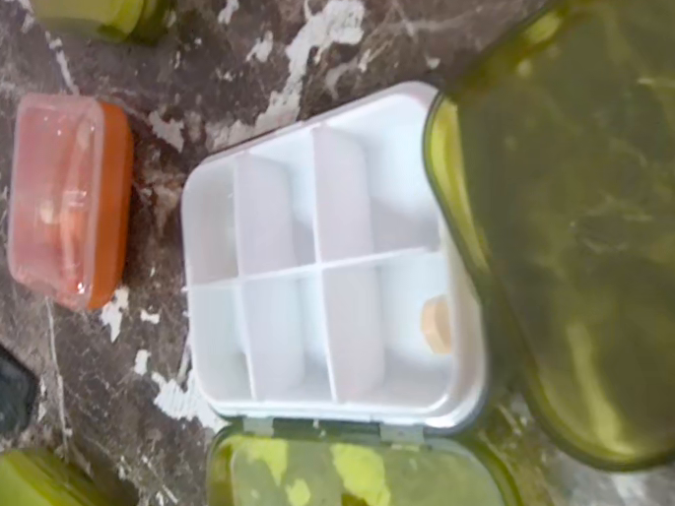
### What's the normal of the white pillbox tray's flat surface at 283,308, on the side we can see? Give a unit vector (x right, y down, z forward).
[-0.57, -0.02, -0.82]

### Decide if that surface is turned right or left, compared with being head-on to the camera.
left

